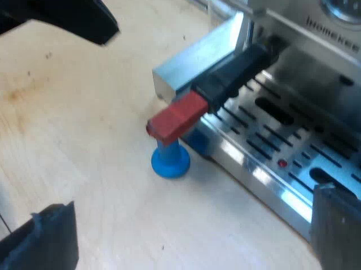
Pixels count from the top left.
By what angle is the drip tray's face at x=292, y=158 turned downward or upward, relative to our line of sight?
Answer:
Up by 30°
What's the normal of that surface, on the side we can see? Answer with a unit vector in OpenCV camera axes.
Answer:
(-0.05, -0.55, -0.84)
